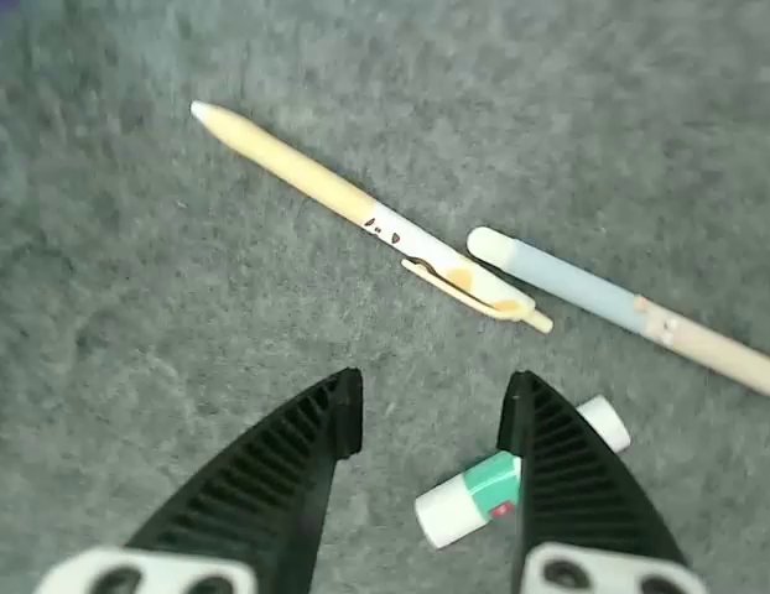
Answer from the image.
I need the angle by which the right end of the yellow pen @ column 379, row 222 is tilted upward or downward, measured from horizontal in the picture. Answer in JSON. {"direction": "down", "degrees": 34}
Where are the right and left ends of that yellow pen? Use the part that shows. column 547, row 334 and column 193, row 99
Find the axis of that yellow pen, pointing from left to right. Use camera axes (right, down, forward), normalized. x=0.84, y=0.54, z=0.11
